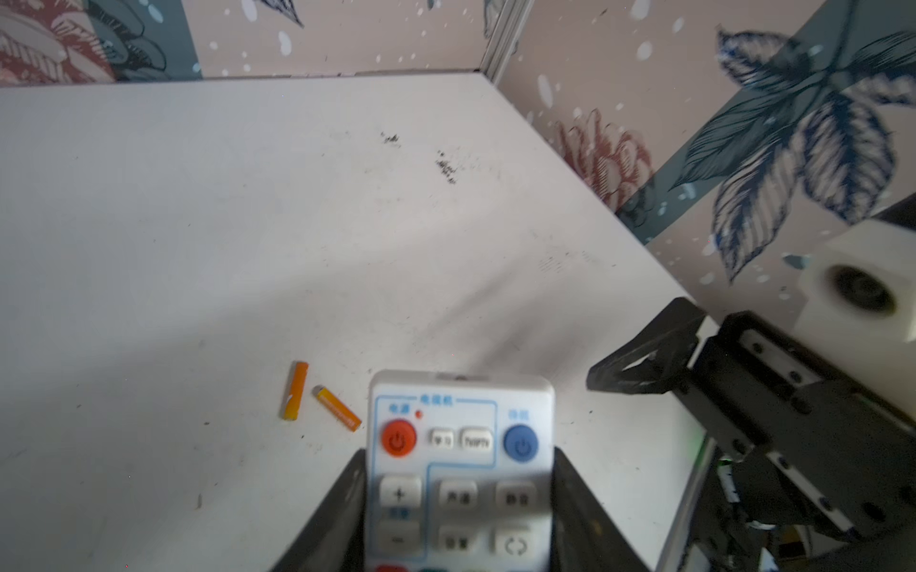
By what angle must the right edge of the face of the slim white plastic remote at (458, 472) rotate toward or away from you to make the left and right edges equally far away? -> Turn it toward me by 1 degree.
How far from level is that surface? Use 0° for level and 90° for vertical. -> 35 degrees.
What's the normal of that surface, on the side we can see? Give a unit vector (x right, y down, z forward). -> [0.01, -0.08, -1.00]
